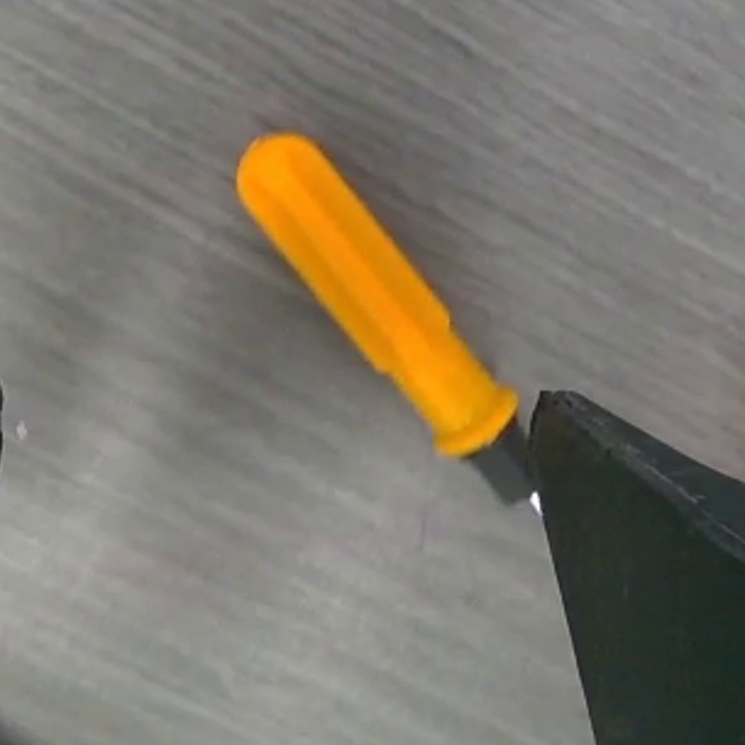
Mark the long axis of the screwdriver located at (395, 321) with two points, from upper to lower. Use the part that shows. (251, 145) and (546, 505)
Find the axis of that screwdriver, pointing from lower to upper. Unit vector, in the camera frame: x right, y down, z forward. x=-0.62, y=-0.75, z=-0.24
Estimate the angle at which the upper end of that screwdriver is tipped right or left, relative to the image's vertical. Left by 39 degrees
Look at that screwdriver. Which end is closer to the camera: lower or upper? Upper
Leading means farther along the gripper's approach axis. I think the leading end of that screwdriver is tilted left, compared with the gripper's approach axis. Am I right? Yes
